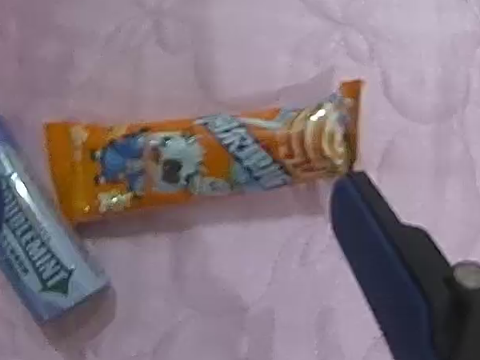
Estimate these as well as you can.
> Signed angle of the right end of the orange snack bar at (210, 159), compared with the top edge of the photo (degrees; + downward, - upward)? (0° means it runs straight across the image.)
-9
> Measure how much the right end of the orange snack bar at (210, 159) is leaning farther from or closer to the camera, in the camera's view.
closer by 6°
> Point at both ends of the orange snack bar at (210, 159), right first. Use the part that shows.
(371, 130) and (47, 179)
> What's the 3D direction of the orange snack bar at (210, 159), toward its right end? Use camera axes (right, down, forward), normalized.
x=0.99, y=-0.15, z=-0.04
